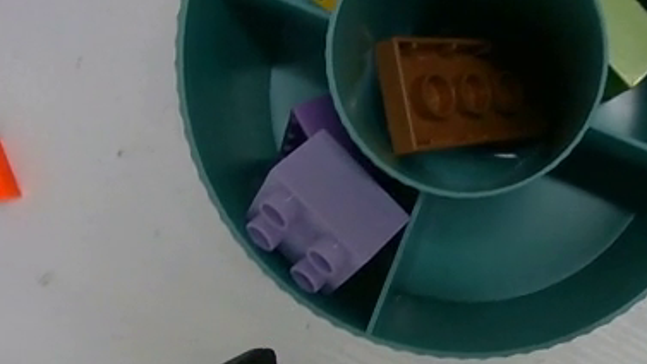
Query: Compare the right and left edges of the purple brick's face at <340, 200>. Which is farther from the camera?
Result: right
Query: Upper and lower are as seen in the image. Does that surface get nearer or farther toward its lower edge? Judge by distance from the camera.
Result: nearer
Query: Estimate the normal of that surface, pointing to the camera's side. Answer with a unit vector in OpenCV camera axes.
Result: x=0.27, y=-0.39, z=-0.88
